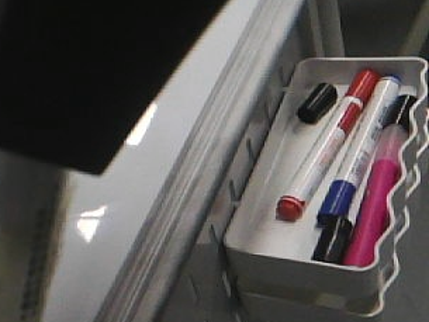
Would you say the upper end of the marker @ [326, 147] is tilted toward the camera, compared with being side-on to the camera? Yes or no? No.
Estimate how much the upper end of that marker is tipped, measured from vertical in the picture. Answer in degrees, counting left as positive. -31
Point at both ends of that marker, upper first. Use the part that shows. [372, 70] and [283, 220]
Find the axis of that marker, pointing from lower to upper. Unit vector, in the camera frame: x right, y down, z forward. [0.41, -0.64, 0.64]
